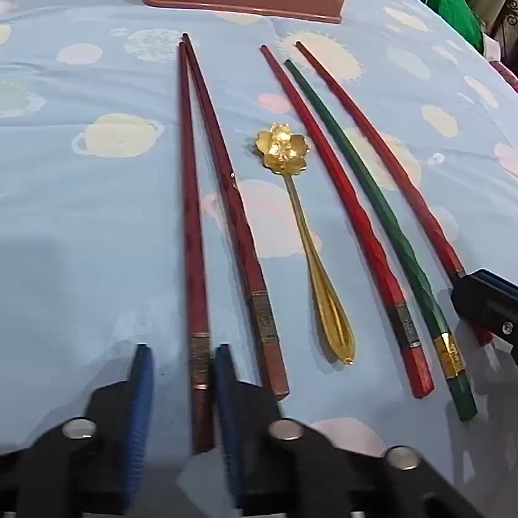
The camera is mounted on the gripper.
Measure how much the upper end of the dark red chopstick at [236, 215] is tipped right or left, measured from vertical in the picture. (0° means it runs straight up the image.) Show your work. Ends: upper [184, 34]; lower [278, 399]
Result: 15° left
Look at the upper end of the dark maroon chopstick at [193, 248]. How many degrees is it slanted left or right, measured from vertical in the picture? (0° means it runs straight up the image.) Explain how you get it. Ends: upper [181, 43]; lower [204, 453]
Result: 3° left
